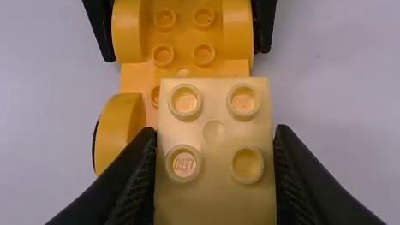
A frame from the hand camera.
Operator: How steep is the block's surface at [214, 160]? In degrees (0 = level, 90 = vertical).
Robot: 3°
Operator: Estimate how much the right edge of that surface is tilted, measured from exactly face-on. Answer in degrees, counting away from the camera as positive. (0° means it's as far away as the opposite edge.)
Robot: -2
